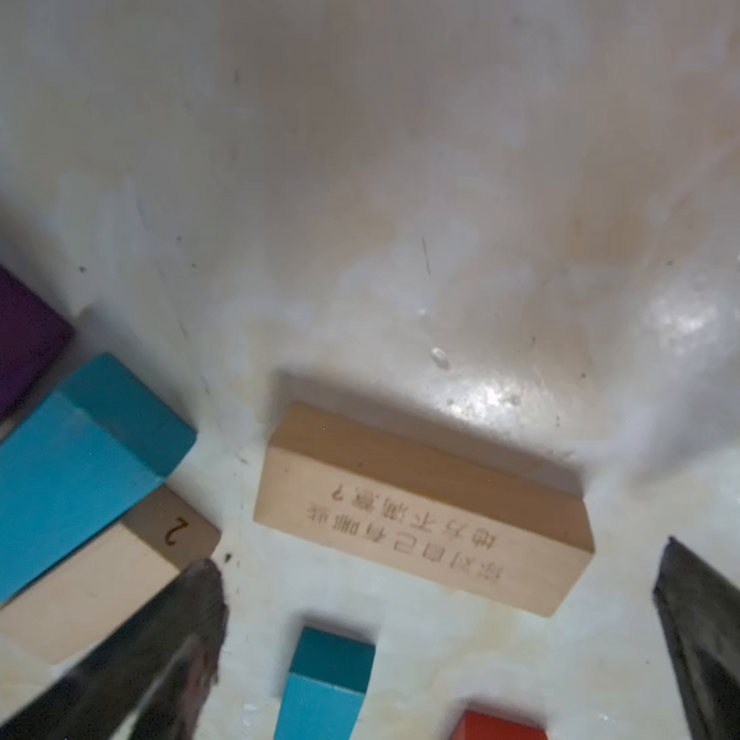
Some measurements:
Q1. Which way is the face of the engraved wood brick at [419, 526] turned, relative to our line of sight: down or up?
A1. Down.

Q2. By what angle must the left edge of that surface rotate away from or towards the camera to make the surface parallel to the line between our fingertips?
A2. Turn it towards the camera by 5 degrees.

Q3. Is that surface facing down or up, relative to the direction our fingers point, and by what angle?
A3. 0 degrees.

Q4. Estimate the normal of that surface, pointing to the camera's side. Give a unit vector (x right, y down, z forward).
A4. x=-0.23, y=0.52, z=-0.82

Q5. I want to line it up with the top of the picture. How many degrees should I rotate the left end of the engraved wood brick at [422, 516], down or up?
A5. Turn it down by 20 degrees.

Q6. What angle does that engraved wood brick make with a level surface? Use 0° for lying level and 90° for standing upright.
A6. 1 degree.

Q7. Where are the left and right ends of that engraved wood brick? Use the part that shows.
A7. [262, 458] and [590, 576]

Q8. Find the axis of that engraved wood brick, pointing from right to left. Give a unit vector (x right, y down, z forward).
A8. x=-0.94, y=-0.34, z=0.07

